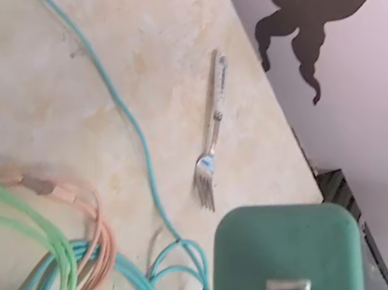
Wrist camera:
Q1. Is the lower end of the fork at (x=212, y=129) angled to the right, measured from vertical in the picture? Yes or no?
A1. no

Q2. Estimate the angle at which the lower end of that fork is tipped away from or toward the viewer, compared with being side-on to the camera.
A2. toward by 31°

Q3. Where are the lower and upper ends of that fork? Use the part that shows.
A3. (x=200, y=209) and (x=223, y=51)

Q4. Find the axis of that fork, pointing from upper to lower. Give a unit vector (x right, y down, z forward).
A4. [-0.15, 0.87, -0.48]

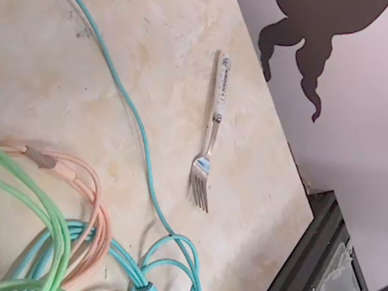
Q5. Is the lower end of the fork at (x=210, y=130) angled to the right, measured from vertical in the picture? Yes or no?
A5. no

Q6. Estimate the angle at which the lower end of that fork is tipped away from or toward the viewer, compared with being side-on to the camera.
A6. toward by 33°

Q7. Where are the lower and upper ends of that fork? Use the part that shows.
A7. (x=193, y=208) and (x=228, y=53)

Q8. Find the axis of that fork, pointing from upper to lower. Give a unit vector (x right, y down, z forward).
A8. [-0.22, 0.84, -0.50]

